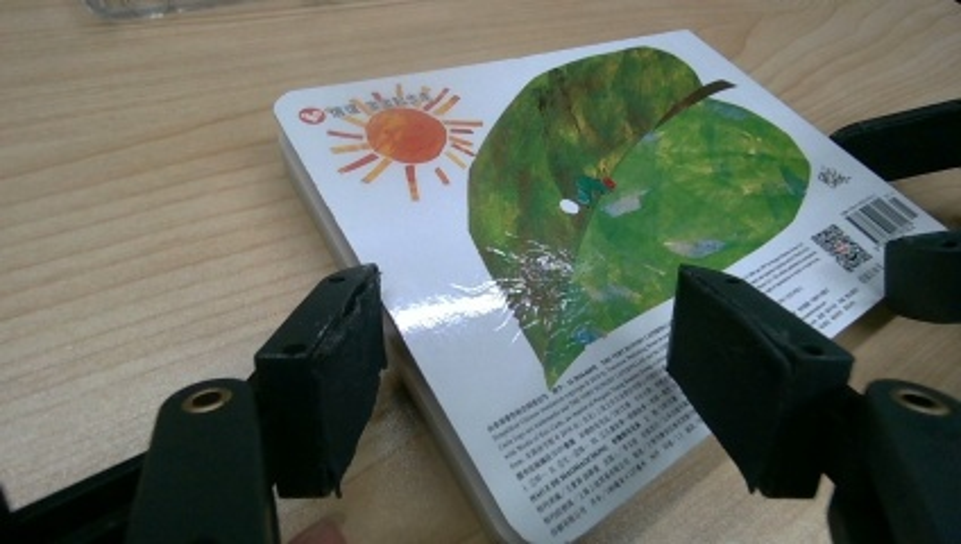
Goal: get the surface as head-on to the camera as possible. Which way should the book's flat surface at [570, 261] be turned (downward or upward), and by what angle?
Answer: turn it 36° down
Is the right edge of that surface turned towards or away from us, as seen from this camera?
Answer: away
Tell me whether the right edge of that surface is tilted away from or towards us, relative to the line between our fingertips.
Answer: away
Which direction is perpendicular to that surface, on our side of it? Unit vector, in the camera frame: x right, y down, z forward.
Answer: x=0.16, y=-0.54, z=-0.83
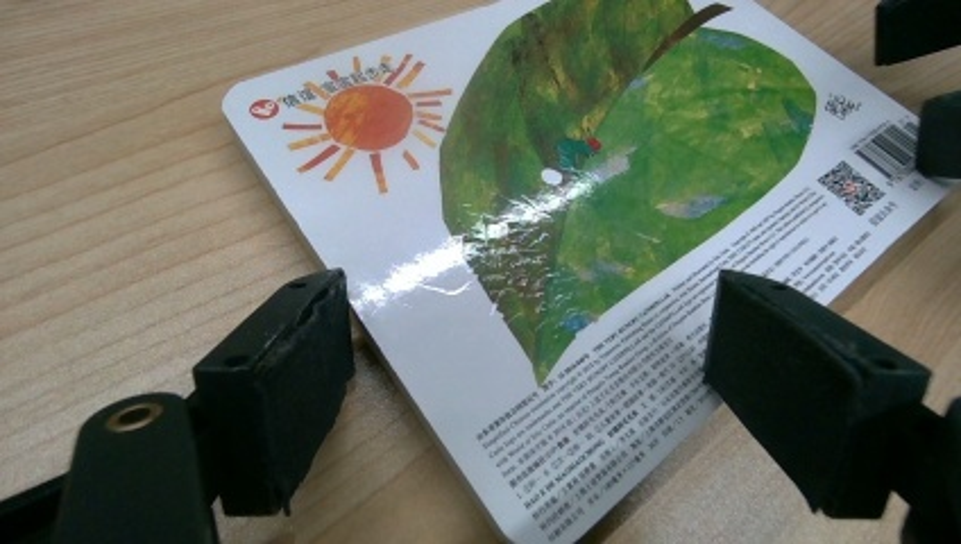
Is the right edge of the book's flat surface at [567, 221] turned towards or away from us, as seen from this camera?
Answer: away
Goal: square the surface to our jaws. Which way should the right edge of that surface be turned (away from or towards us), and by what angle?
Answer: turn it 8° towards us
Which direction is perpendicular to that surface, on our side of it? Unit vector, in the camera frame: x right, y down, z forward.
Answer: x=0.13, y=-0.45, z=-0.88
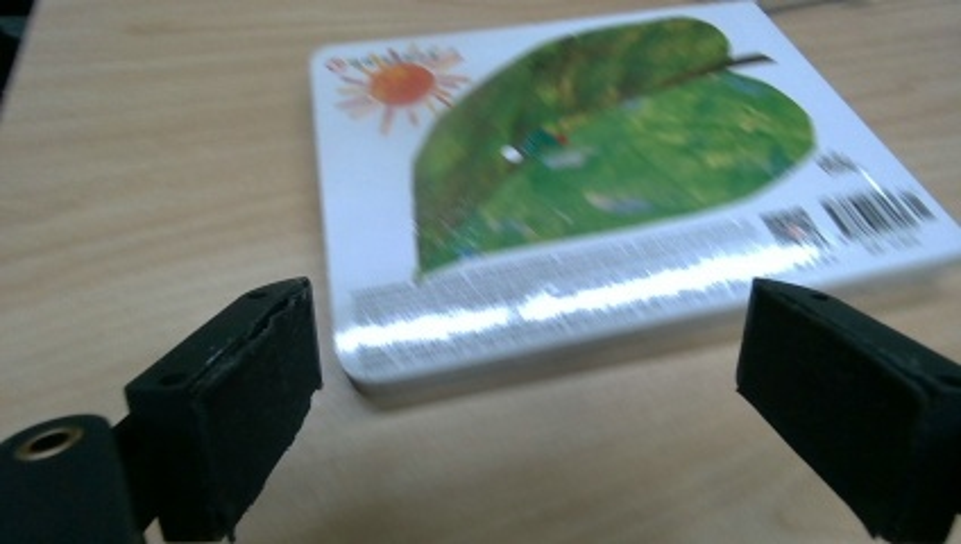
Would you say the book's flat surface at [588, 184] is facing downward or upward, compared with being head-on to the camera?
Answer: up
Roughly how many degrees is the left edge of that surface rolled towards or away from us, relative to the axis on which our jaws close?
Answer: 2° towards
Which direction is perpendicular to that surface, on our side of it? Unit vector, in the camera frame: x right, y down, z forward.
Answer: x=0.03, y=-0.49, z=-0.87
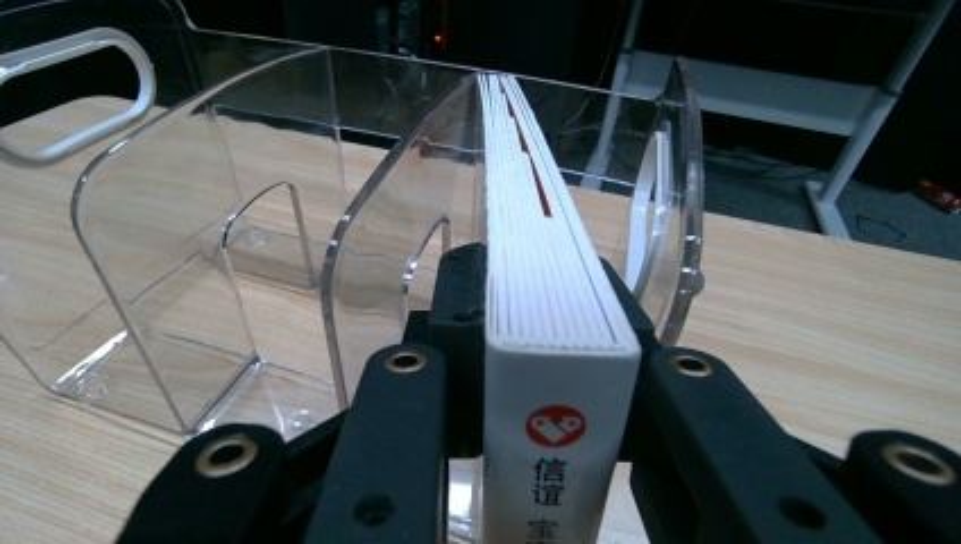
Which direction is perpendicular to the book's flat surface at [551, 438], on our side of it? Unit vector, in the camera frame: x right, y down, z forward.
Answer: x=0.01, y=0.48, z=-0.88
